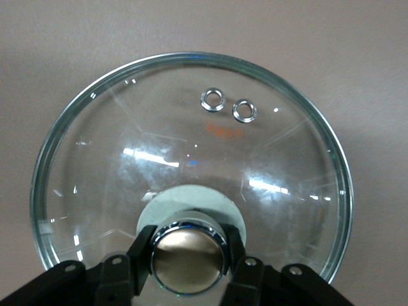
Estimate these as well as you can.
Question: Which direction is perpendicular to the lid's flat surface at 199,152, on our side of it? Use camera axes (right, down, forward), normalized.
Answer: (-0.01, 0.19, -0.98)

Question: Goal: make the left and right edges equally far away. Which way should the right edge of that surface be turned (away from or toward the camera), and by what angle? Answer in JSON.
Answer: {"turn": "away", "degrees": 2}

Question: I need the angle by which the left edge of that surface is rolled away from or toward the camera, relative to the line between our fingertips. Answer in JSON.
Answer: {"direction": "none", "degrees": 0}

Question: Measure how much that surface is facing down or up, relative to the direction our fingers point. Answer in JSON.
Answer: {"direction": "down", "degrees": 6}

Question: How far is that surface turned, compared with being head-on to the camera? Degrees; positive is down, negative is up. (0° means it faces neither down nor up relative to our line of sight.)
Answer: 11

